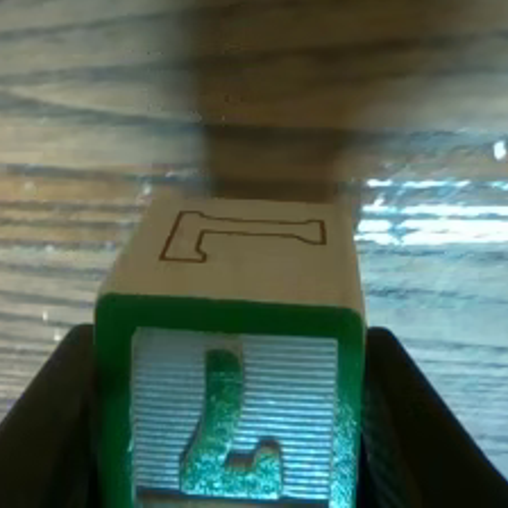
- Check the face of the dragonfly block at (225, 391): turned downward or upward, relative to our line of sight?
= Down.
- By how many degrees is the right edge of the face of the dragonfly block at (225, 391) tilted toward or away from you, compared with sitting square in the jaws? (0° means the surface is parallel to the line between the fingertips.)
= 2° toward.
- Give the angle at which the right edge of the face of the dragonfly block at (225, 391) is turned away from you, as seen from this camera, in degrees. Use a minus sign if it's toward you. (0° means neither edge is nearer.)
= -5
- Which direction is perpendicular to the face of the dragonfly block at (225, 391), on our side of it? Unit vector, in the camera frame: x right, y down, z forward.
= (-0.05, 0.31, -0.95)
